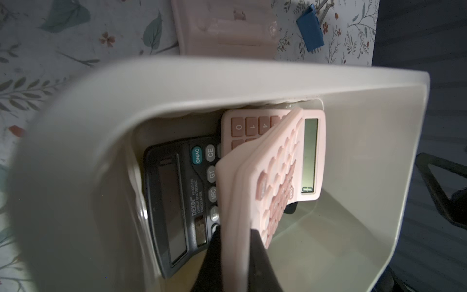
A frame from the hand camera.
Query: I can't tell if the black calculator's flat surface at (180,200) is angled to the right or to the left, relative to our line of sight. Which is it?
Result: right
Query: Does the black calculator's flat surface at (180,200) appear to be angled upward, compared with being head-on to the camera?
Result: no
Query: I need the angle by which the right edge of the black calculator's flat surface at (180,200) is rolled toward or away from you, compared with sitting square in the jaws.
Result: away by 36°
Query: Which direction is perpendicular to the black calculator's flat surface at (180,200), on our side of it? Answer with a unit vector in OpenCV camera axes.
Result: [0.58, 0.14, -0.80]
